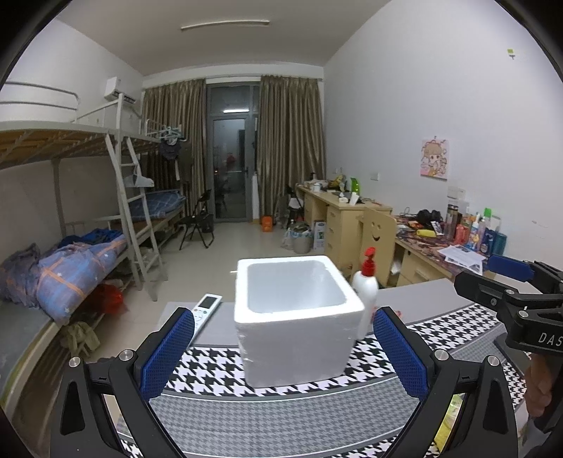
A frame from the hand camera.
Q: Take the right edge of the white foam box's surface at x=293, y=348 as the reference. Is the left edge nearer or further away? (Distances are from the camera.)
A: nearer
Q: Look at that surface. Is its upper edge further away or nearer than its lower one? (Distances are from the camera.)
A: nearer
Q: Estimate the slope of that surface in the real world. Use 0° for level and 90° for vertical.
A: 90°
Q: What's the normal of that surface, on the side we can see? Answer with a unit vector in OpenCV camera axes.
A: [0.14, 0.29, -0.95]
